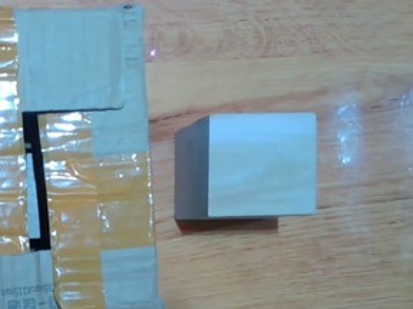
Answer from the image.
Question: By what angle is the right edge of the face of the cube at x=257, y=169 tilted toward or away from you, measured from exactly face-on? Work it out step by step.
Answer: Normal (right, down, forward): [0.37, -0.11, -0.92]
Result: Away by 26 degrees.

